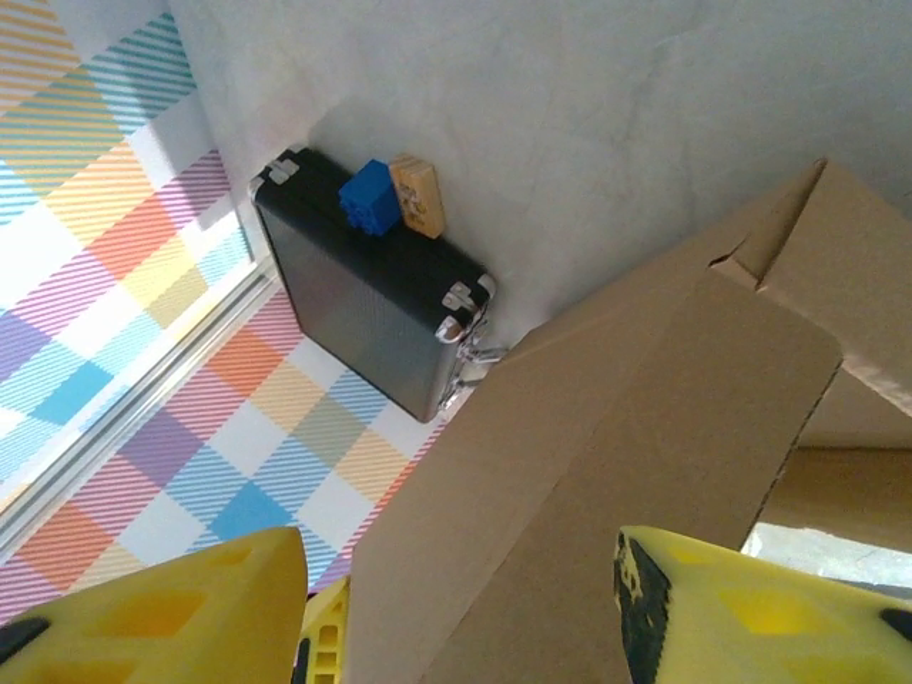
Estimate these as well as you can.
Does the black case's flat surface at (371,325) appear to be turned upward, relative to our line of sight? no
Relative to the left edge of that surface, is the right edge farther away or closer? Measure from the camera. closer
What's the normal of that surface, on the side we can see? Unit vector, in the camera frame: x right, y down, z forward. (-0.58, 0.73, -0.36)
